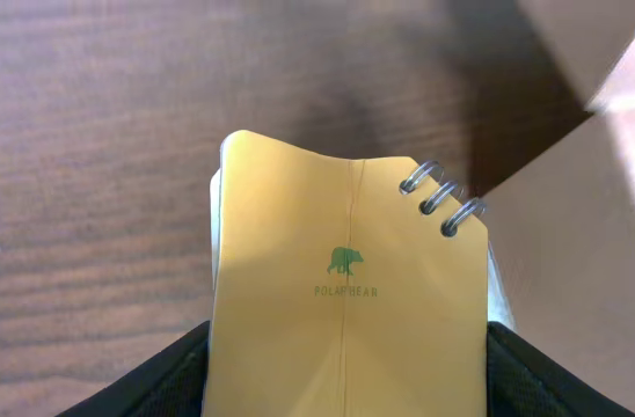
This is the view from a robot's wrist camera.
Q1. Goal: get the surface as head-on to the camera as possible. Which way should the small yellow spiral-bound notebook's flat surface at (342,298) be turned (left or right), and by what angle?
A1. turn it left by 6°

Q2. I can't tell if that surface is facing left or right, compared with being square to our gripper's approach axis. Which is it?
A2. right

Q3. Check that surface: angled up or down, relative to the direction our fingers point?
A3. up

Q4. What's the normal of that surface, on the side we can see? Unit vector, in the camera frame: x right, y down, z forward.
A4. x=0.04, y=-0.22, z=-0.98

